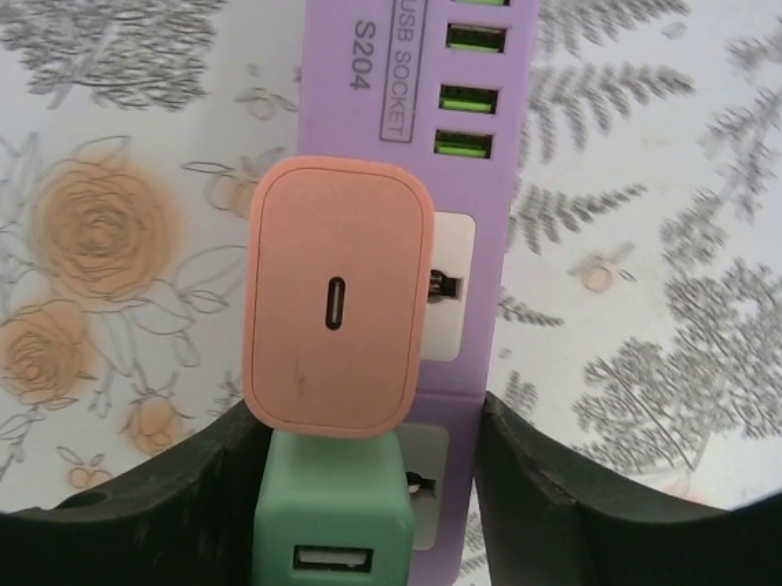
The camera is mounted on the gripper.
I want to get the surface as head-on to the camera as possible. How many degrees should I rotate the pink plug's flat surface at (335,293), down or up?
Turn it up by 7 degrees
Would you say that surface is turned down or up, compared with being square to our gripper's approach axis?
Up
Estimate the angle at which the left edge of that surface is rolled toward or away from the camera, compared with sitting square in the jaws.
Toward by 3 degrees
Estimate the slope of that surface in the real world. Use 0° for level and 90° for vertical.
1 degree
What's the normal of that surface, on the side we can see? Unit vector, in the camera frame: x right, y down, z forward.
[0.07, 0.12, -0.99]
